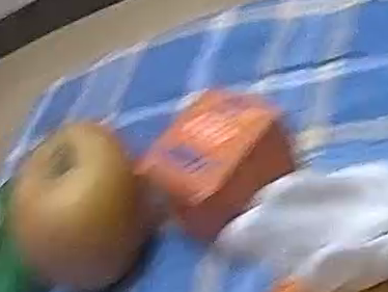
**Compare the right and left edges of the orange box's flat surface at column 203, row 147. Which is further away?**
Left

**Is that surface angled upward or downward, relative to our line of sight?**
Up

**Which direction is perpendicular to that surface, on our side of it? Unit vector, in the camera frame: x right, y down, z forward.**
(-0.38, -0.67, -0.64)

